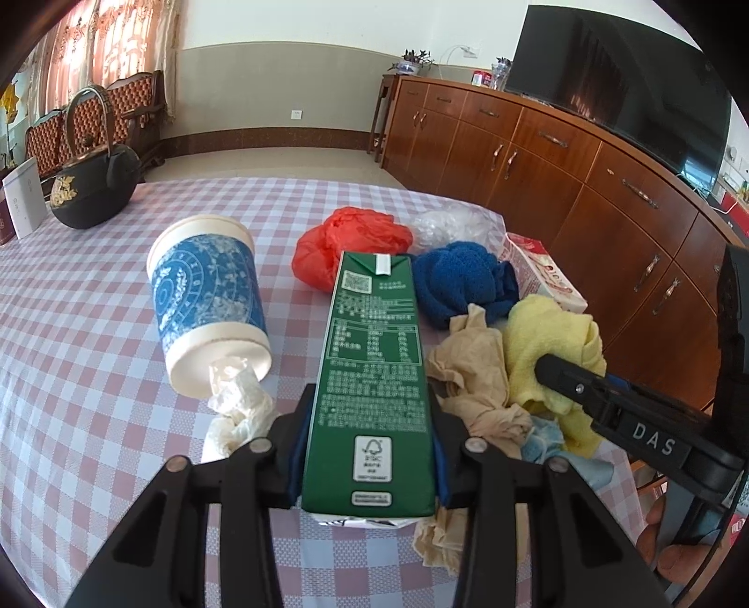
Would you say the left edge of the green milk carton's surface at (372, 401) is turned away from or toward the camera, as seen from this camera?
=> Toward.
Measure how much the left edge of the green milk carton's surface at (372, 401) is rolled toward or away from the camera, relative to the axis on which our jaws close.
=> Toward by 6°.
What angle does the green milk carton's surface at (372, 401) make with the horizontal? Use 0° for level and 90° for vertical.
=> 3°.
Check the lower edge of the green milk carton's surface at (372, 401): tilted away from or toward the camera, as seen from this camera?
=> Toward.
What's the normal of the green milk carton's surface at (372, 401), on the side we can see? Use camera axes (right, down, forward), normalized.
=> (0.14, -0.74, -0.66)
